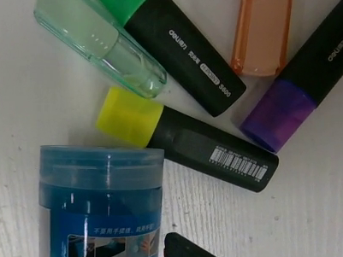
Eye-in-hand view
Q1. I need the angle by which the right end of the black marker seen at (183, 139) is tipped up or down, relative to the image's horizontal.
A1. 23° down.

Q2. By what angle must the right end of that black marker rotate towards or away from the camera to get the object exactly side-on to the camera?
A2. Turn it 13° towards the camera.

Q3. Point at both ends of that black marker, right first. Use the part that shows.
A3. (271, 177) and (103, 105)

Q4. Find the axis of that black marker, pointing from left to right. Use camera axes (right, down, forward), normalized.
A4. [0.90, 0.40, 0.18]

